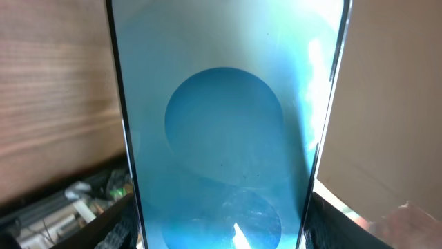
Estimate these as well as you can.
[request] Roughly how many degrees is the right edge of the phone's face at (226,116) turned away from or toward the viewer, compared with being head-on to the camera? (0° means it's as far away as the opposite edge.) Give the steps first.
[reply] Normal (right, down, forward): [0.00, 0.31, -0.95]
Result: 1 degree away from the viewer
